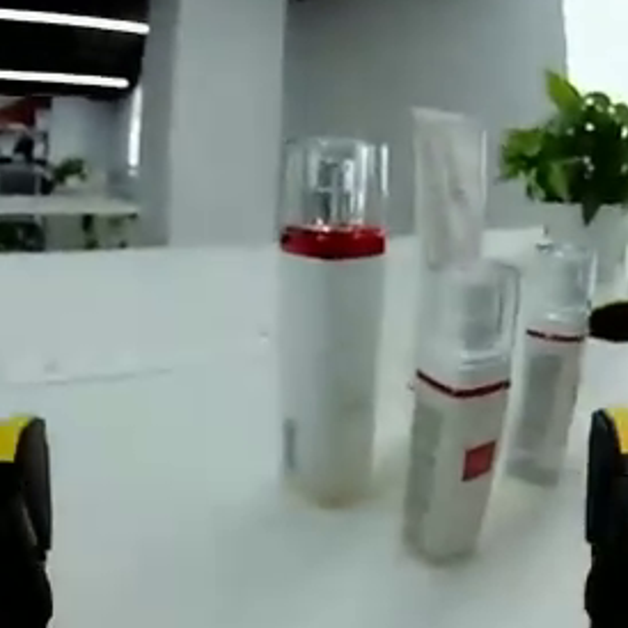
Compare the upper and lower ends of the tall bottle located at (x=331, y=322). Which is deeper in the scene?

The lower end

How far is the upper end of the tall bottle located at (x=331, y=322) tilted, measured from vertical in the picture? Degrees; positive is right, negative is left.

3

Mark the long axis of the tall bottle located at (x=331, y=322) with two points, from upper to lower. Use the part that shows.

(x=338, y=138) and (x=322, y=505)

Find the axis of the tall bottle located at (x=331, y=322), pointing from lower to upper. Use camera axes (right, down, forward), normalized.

(0.04, -0.98, -0.20)

